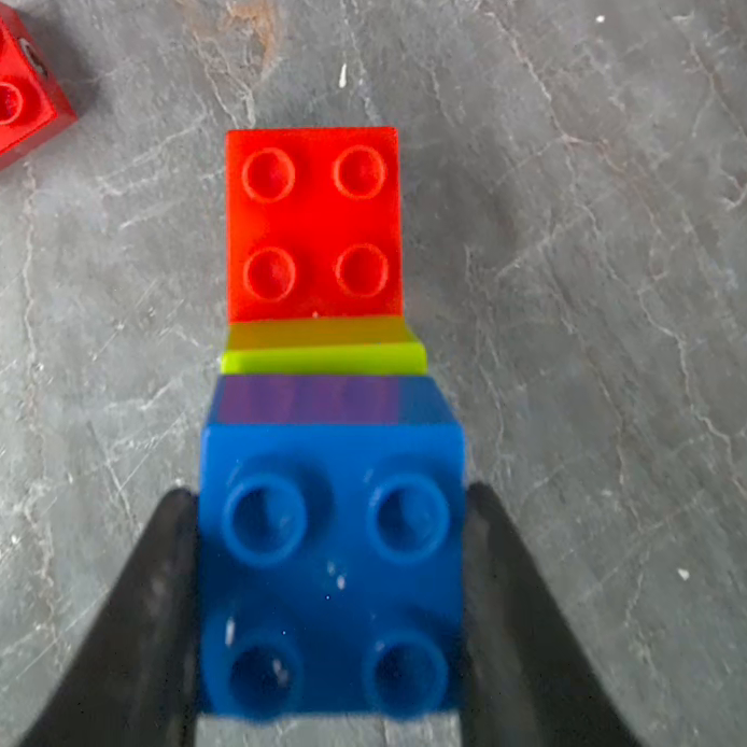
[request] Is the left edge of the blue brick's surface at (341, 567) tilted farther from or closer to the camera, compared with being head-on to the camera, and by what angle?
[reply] closer by 4°
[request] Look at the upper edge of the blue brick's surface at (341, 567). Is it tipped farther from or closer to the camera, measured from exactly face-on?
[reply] closer
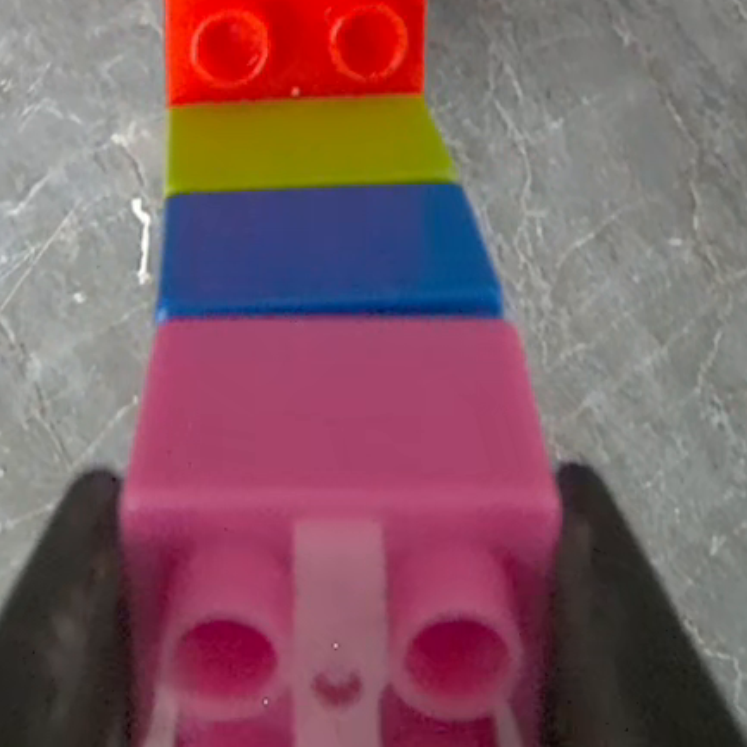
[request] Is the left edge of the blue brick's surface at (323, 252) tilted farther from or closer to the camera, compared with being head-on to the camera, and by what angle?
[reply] closer by 1°
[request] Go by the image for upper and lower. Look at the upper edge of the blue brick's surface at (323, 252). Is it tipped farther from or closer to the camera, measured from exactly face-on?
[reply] farther
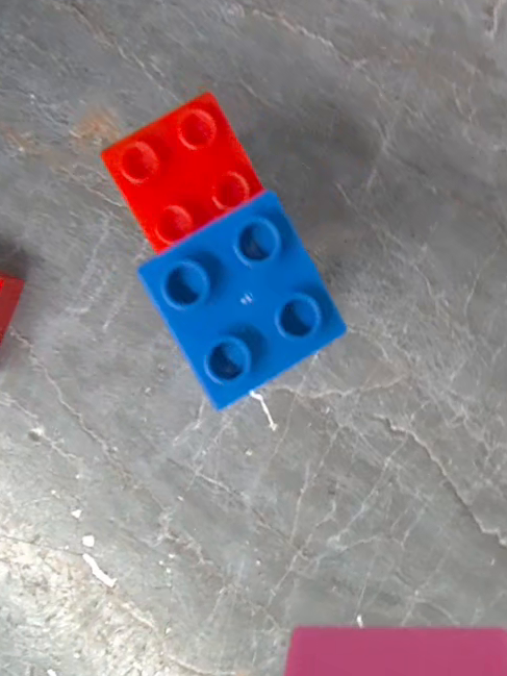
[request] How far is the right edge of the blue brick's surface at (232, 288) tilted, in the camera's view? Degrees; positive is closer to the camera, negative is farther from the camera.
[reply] 4
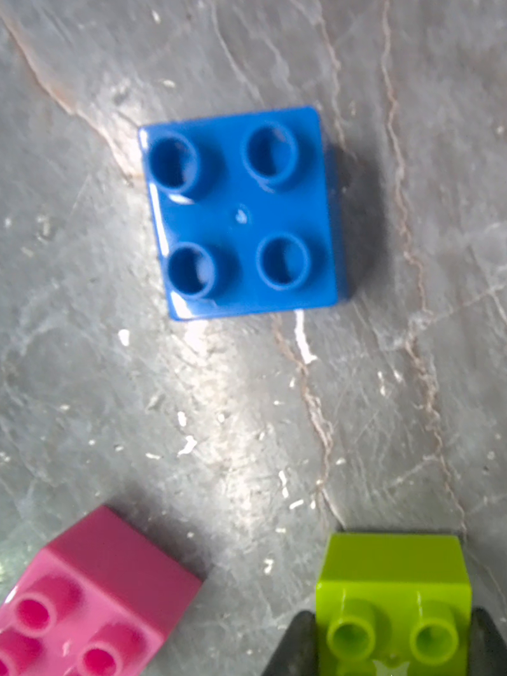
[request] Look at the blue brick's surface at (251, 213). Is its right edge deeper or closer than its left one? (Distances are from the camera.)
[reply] closer
